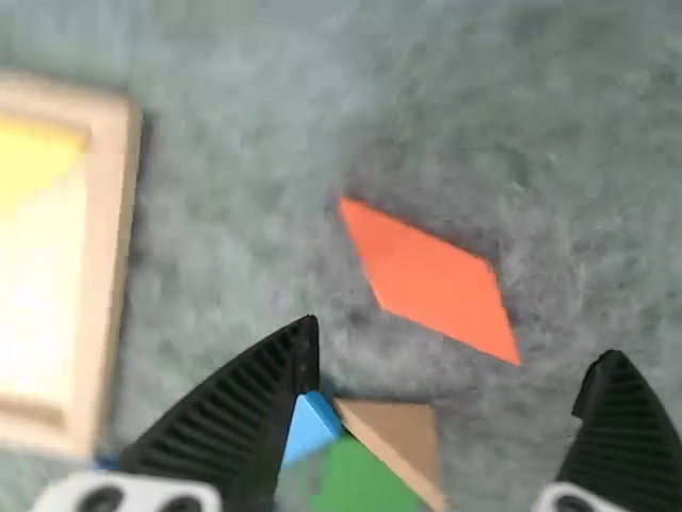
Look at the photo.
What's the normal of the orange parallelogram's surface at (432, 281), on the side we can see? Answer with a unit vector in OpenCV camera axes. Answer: (-0.05, 0.31, -0.95)
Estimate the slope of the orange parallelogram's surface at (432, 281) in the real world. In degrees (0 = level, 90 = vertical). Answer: 2°
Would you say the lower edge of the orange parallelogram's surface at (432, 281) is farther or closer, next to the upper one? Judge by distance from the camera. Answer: farther
